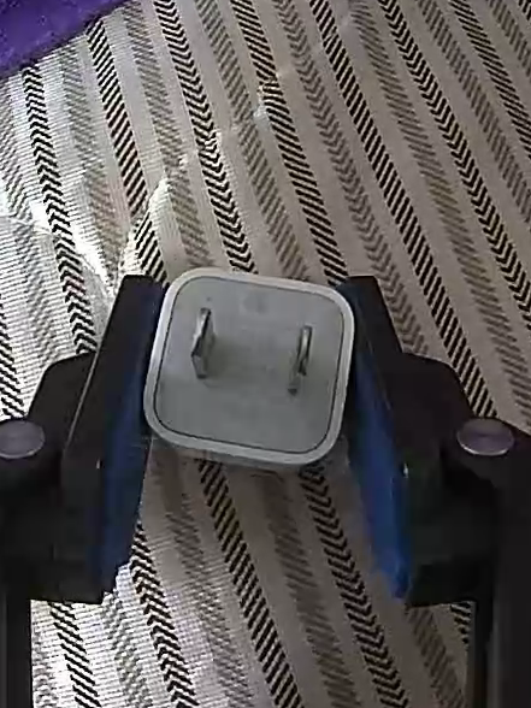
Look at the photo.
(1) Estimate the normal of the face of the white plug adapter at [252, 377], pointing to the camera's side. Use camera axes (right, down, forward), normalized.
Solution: [0.04, -0.12, -0.99]
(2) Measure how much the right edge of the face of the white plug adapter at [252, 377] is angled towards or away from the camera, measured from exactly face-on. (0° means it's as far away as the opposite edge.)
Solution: 1° away.
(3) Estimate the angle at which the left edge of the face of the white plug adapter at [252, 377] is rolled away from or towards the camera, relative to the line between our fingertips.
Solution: 0°.
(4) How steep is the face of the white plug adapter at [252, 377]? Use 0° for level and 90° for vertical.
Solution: 4°.
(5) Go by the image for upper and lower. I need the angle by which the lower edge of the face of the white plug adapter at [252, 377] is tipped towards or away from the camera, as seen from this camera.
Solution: 5° towards.
